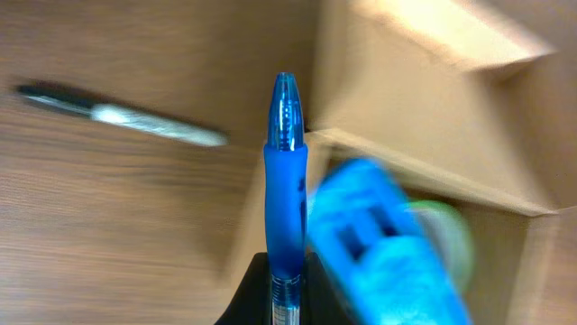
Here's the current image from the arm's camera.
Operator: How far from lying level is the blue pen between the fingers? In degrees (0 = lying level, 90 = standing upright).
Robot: 15 degrees.
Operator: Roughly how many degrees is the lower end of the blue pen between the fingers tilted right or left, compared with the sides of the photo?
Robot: 0 degrees.
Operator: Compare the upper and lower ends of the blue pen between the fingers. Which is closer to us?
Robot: Upper.
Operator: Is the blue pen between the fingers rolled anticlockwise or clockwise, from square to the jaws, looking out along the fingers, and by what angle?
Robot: Anticlockwise by 1 degree.
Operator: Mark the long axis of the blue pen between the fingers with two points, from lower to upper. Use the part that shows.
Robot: (287, 324) and (285, 73)
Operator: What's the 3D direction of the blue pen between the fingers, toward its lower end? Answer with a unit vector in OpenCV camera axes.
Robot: x=0.00, y=0.95, z=0.31
